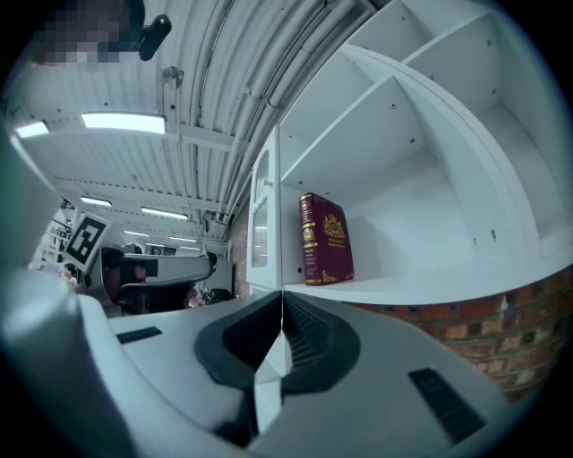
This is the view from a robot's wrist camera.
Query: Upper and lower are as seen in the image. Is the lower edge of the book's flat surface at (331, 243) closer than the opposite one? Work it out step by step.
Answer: Normal (right, down, forward): (0.58, -0.29, -0.76)
Result: yes
